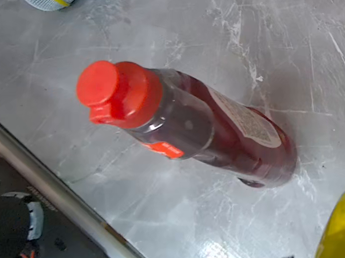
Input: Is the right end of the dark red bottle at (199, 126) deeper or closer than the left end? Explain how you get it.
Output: Ends: right (294, 168); left (80, 74)
Axis, left to right (right, down, forward): (0.72, 0.32, 0.61)
Result: Deeper.
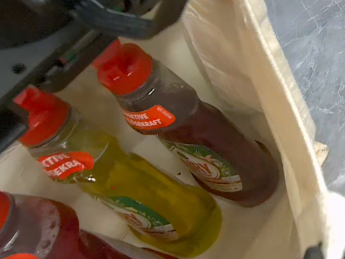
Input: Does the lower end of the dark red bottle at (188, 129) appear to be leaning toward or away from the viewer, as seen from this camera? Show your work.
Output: Ends: lower (261, 206); upper (109, 45)
Axis, upper to lower (right, down, forward): (0.56, 0.57, 0.60)
Result: Away.
